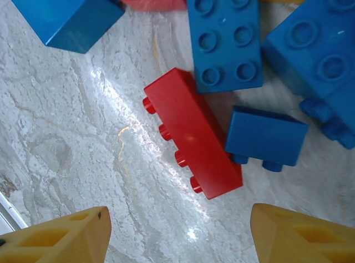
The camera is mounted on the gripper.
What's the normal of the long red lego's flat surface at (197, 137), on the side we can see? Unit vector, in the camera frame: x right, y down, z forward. [-0.23, 0.20, -0.95]
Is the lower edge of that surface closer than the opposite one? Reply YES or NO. NO
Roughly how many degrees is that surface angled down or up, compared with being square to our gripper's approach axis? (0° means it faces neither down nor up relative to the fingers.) up by 13°
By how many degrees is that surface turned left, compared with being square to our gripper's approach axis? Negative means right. 13
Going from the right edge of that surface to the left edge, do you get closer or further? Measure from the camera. further
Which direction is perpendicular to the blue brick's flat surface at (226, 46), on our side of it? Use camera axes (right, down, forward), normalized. [-0.26, 0.22, -0.94]
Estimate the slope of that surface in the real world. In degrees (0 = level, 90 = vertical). 2°
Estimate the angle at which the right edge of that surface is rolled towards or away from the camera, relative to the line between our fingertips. towards the camera by 15°
